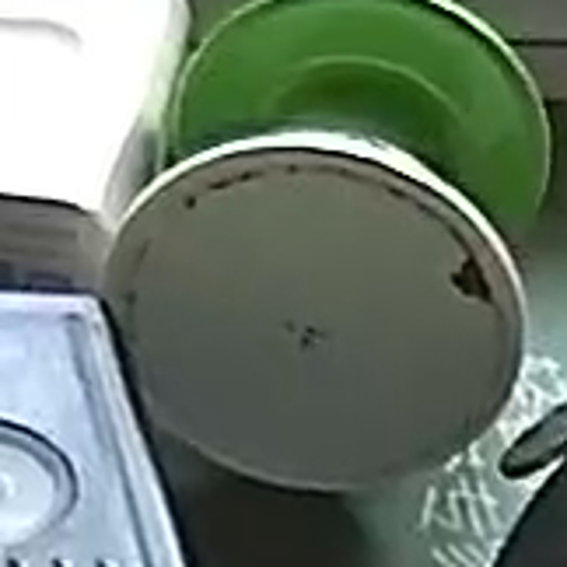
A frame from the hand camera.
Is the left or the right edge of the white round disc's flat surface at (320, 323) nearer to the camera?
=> the right edge
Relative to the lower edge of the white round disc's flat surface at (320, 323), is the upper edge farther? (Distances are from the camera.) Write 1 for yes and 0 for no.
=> 0
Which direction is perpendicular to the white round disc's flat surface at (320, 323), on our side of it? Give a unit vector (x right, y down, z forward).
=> x=-0.16, y=0.54, z=-0.82
